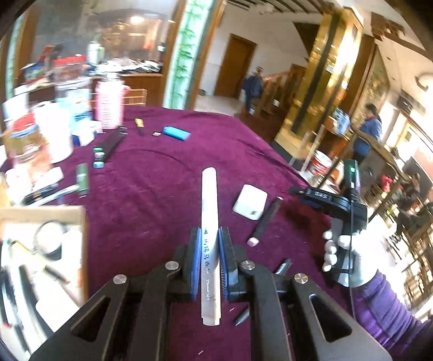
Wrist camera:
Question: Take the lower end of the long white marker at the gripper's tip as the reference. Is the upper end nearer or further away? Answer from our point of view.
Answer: further away

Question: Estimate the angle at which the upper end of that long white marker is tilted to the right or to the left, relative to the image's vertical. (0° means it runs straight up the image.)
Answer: left by 1°

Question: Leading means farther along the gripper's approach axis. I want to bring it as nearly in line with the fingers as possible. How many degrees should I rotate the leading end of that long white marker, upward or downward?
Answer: turn it down by 41°

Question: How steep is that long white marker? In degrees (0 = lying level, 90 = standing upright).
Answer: 15°

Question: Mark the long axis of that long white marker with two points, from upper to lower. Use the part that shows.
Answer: x=209, y=167 and x=211, y=325

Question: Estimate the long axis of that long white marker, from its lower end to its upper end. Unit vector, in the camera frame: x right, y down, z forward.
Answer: [-0.03, -0.81, 0.58]

